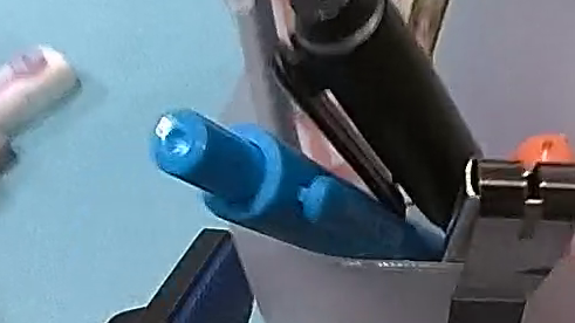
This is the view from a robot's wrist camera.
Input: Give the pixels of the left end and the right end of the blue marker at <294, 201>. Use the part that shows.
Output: <151, 134> and <441, 261>
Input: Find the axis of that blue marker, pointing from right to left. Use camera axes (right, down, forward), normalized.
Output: (-0.70, -0.34, -0.63)
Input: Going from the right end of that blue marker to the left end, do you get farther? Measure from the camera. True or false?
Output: False.
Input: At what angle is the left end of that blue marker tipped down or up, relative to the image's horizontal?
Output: 24 degrees up.
